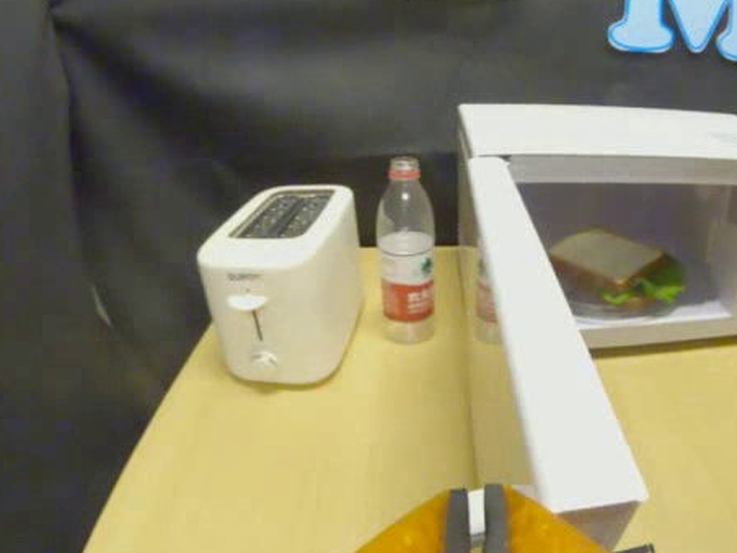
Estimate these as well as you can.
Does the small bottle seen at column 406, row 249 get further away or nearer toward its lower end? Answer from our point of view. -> Further away.
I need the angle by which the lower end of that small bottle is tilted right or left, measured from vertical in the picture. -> 2 degrees right.
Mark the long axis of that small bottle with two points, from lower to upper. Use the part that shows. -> column 411, row 342 and column 403, row 157
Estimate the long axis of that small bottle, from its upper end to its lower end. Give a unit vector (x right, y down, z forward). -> x=0.06, y=0.95, z=0.29
